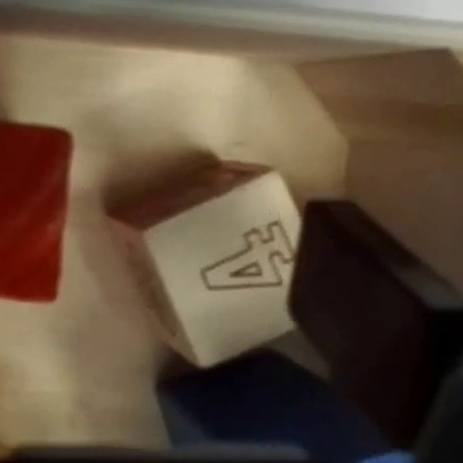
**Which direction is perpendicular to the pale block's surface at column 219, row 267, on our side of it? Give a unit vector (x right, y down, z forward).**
x=0.31, y=0.10, z=-0.95

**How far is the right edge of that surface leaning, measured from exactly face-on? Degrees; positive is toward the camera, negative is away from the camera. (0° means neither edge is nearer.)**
-18

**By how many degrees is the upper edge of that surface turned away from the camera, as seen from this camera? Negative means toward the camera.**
-8

